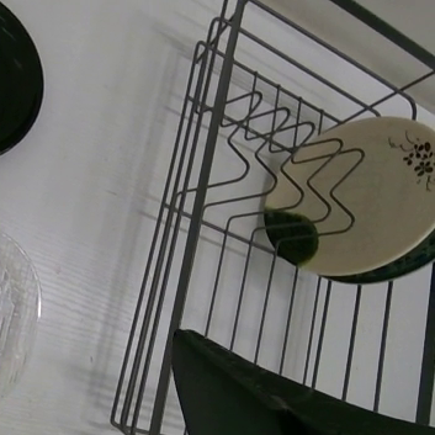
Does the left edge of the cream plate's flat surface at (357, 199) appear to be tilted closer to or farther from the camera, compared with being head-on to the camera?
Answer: Farther from the camera.
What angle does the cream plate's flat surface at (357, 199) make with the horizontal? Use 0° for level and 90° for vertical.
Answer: 74°.
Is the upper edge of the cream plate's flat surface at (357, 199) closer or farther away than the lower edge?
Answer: Farther away.
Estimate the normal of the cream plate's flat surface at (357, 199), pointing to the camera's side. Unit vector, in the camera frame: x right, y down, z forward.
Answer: (-0.56, -0.36, -0.75)
